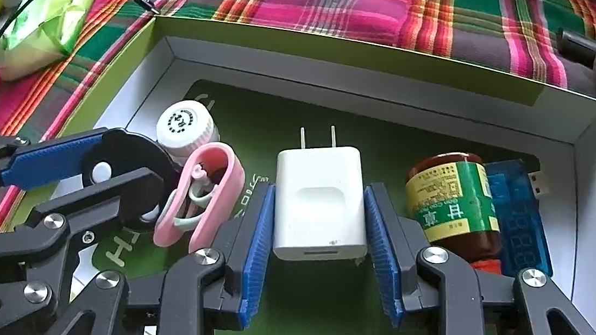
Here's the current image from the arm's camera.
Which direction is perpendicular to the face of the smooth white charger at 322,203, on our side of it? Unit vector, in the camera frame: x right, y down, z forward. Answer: (-0.03, -0.47, -0.88)
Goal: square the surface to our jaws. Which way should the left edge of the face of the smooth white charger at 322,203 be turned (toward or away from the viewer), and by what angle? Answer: Turn it away from the viewer by 1°.
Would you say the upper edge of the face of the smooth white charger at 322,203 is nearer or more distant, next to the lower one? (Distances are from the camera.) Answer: More distant.
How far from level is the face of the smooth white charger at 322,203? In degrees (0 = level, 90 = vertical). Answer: 5°.
